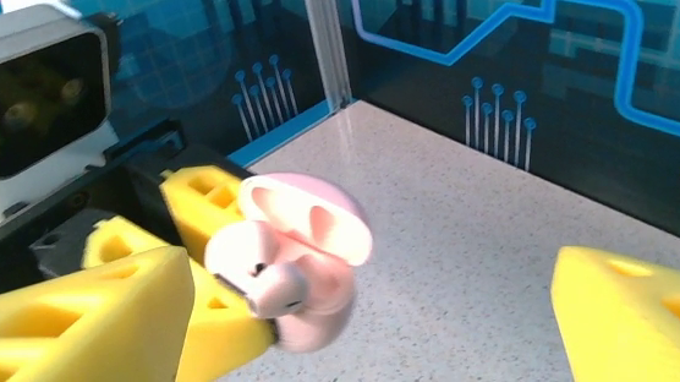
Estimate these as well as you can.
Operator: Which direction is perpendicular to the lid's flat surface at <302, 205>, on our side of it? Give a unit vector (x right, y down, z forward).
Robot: [-0.42, 0.42, -0.81]
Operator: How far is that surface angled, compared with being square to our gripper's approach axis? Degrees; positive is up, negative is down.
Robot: 11
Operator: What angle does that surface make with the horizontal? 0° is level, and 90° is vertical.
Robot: 73 degrees.
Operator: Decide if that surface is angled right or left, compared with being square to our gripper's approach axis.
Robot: Left.
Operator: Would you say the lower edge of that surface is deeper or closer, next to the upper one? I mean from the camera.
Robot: Deeper.
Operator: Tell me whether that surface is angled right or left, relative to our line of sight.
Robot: Left.
